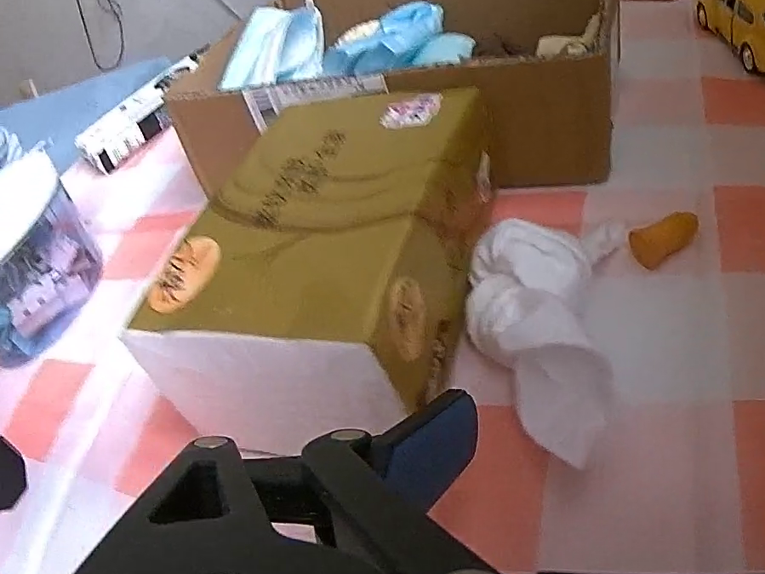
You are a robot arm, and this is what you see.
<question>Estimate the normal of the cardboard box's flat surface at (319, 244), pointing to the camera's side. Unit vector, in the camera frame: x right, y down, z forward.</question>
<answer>(-0.29, -0.69, -0.66)</answer>
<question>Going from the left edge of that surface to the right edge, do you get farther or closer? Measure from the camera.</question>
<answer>closer</answer>
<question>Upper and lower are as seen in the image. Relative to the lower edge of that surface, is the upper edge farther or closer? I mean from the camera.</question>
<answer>farther</answer>
